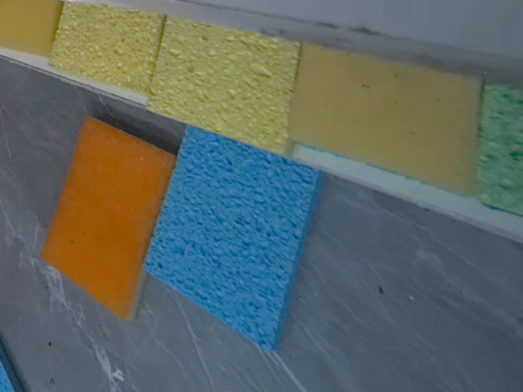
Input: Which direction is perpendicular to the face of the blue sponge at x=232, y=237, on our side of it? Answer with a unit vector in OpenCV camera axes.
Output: x=-0.22, y=-0.11, z=-0.97
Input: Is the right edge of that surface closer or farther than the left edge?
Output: Closer
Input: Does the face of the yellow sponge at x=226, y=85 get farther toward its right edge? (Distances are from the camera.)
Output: No
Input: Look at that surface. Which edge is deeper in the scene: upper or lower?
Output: Upper
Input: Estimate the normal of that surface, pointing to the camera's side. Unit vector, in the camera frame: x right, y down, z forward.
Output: x=-0.22, y=-0.10, z=-0.97
